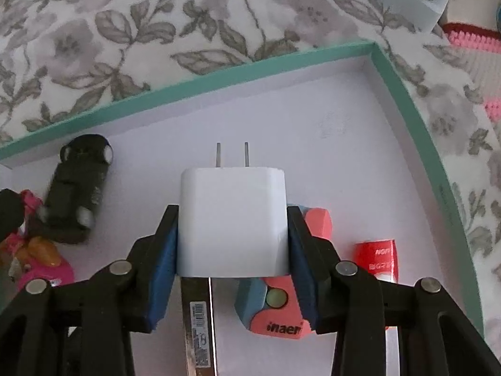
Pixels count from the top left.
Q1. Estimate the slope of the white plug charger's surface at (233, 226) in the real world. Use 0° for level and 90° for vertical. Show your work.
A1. Normal (right, down, forward): (0.03, -0.27, -0.96)
Up: (0.00, -0.21, -0.98)
Result: 4 degrees.

